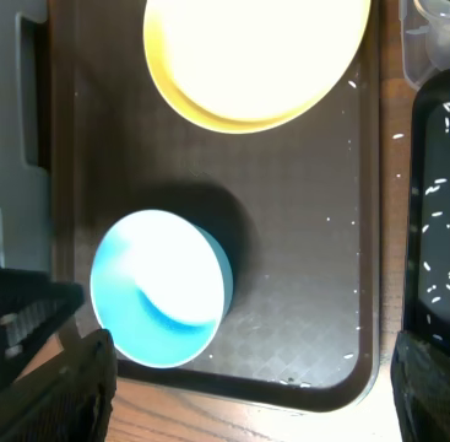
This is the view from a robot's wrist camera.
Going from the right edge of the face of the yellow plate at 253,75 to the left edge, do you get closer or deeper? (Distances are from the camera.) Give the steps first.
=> Normal (right, down, forward): x=-0.41, y=0.00, z=-0.91
Result: deeper
